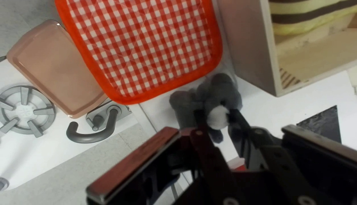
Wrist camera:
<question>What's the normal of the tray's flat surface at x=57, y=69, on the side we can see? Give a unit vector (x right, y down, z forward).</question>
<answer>(0.15, 0.38, -0.91)</answer>
